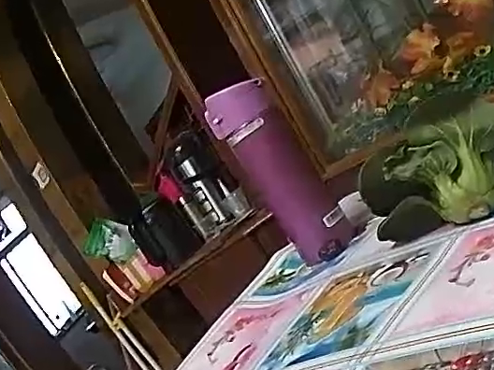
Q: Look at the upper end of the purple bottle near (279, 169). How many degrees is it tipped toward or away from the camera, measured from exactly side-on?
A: 2 degrees toward
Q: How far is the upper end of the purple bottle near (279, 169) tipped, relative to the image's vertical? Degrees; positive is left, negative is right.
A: 33
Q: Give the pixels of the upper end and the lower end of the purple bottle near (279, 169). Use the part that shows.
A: (224, 84) and (336, 255)
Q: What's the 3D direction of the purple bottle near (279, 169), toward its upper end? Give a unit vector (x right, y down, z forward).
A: x=-0.58, y=-0.81, z=-0.02
